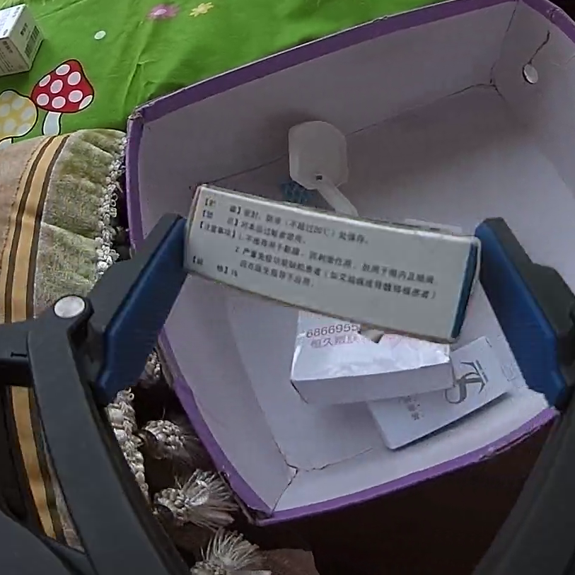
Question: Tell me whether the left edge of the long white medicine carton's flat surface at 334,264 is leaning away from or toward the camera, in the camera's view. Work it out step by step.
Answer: Normal (right, down, forward): (-0.33, 0.09, -0.94)
Result: away

